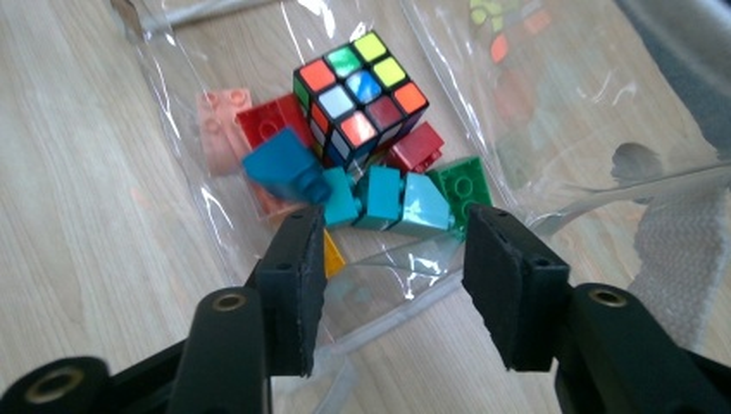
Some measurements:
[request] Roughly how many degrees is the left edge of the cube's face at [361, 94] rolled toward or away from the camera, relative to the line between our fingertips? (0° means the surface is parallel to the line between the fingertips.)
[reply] 11 degrees toward
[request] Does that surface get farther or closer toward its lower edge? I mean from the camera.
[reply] Closer
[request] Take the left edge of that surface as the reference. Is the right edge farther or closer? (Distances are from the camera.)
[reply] Farther
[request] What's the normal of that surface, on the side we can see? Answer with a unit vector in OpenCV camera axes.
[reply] x=0.20, y=-0.23, z=-0.95
